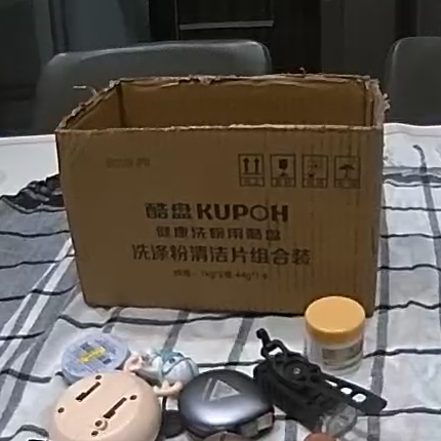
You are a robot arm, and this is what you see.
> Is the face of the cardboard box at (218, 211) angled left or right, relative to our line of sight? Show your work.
Normal (right, down, forward): [-0.17, 0.46, -0.87]
Result: left
